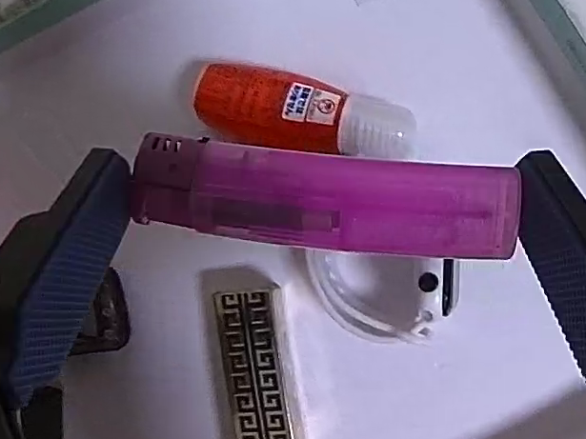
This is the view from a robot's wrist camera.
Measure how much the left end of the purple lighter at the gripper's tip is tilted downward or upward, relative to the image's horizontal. 7° up
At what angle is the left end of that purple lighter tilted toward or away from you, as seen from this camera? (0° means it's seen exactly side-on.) 6° away
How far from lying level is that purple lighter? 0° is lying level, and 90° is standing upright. 3°
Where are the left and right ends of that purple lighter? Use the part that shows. (133, 174) and (519, 219)
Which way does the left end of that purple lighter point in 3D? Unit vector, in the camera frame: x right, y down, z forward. [-0.98, -0.13, 0.14]
